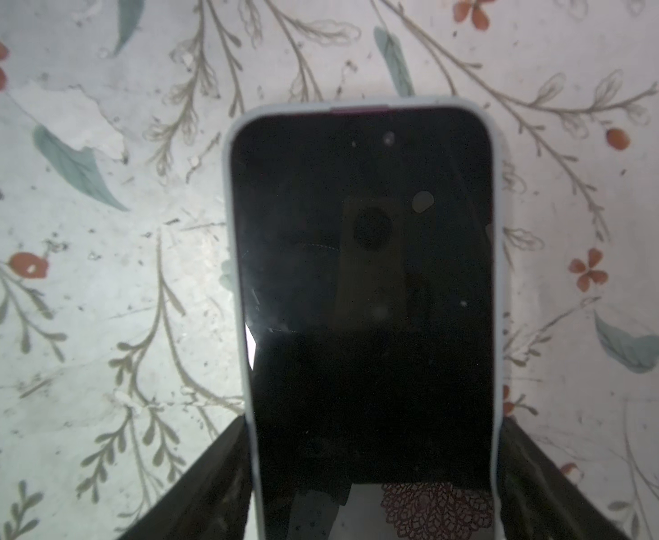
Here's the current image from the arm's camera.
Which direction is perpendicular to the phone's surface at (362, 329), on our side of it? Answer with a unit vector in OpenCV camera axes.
[-0.12, 0.13, -0.98]
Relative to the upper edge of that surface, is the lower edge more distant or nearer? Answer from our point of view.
more distant
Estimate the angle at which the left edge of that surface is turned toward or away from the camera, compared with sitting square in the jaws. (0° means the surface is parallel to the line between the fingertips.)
1 degree toward
